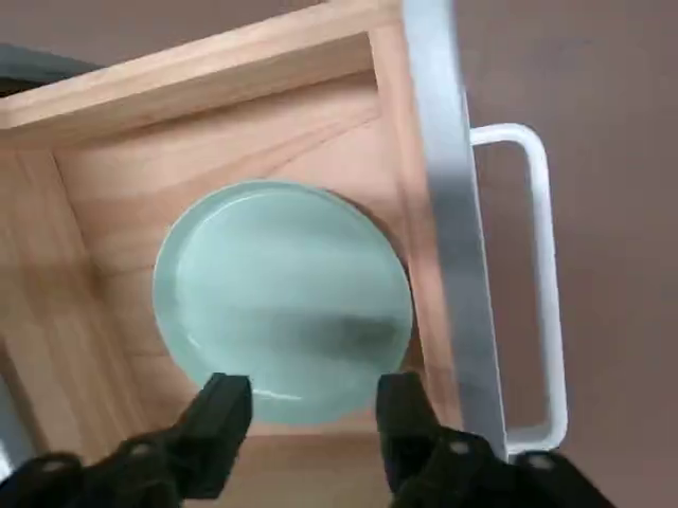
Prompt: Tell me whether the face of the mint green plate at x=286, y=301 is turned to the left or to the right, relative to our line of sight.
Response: To the left

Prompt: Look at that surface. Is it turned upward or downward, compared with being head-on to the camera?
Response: Downward

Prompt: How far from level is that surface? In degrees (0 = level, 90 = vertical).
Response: 2°

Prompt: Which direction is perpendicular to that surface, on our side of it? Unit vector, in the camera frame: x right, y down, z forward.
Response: (-0.25, 0.24, -0.94)

